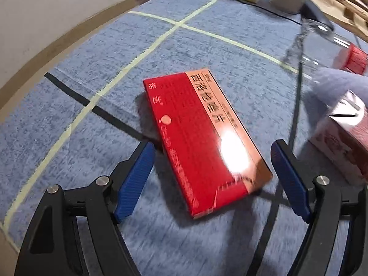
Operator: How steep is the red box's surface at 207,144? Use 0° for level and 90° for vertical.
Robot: 1°
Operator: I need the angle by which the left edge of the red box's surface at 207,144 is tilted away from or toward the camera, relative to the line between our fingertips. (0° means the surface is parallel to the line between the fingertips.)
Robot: toward the camera by 10°
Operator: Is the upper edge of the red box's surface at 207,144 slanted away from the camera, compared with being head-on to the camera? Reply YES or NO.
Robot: YES
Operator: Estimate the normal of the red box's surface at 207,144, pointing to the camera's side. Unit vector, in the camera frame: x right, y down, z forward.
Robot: (0.06, -0.43, -0.90)
